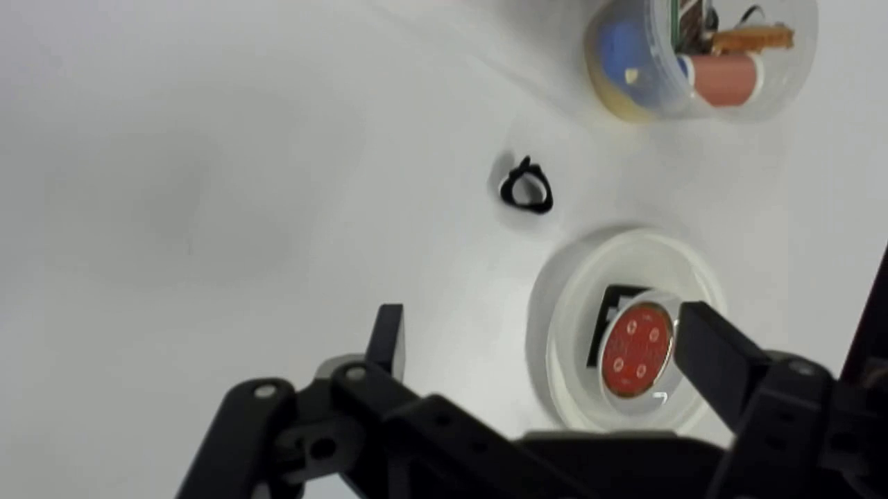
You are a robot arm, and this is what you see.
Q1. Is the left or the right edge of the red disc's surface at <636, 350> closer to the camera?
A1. Left.

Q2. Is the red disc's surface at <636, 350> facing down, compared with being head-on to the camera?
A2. Yes.

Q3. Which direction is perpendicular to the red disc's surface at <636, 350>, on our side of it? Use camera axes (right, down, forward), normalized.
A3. (0.38, 0.15, -0.91)

